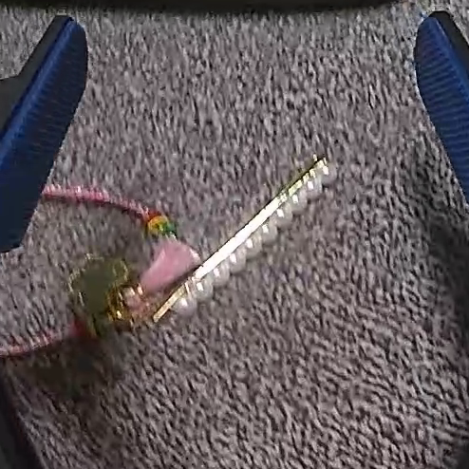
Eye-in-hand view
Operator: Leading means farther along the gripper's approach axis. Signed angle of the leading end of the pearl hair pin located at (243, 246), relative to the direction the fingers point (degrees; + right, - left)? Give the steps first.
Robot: Ends: right (329, 162); left (153, 323)
Axis, left to right (right, down, forward): [0.71, -0.69, 0.16]
Fingers: [0.01, -0.76, 0.65]
Result: 48
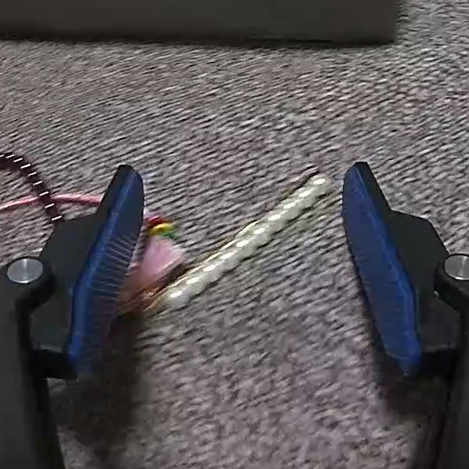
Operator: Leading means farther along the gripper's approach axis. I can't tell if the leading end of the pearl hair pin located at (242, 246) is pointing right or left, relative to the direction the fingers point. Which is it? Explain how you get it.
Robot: Ends: right (327, 177); left (154, 311)
Axis, left to right (right, down, forward): [0.77, -0.61, 0.18]
Fingers: [0.00, -0.58, 0.81]
Result: Right
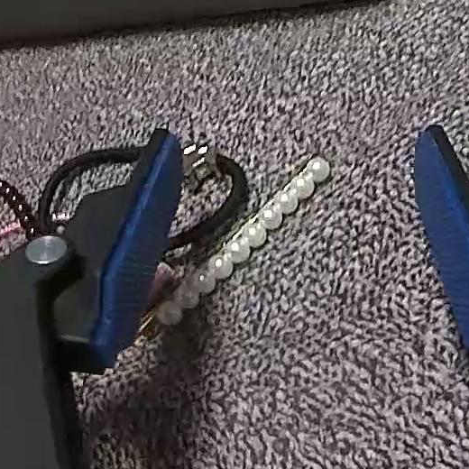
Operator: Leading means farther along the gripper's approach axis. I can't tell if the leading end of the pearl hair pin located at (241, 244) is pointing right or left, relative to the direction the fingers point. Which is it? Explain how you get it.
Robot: Ends: right (327, 160); left (153, 324)
Axis, left to right (right, down, forward): [0.72, -0.70, 0.04]
Fingers: [0.09, -0.62, 0.78]
Result: Right
